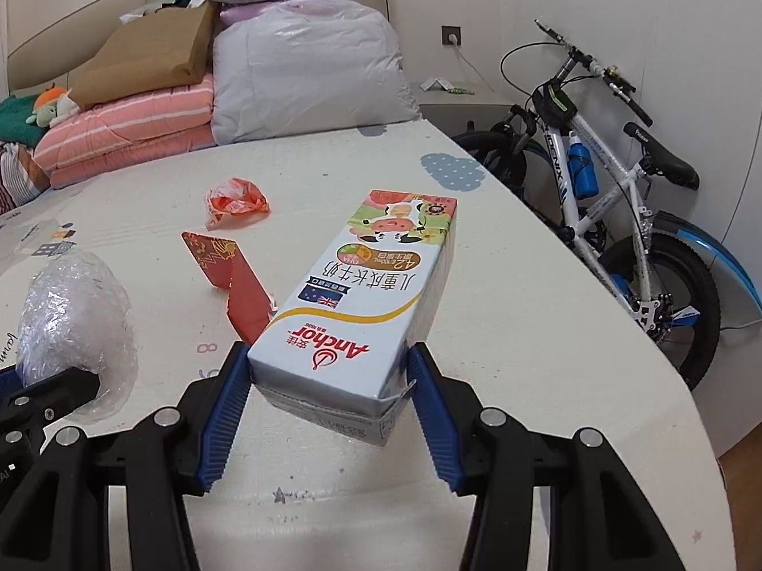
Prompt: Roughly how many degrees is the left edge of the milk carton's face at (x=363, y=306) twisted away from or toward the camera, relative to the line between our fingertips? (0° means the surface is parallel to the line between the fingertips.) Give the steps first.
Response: Normal (right, down, forward): x=-0.06, y=-0.73, z=-0.68
Line between the fingertips: x=0.99, y=0.00, z=0.15
Result: away from the camera by 9°

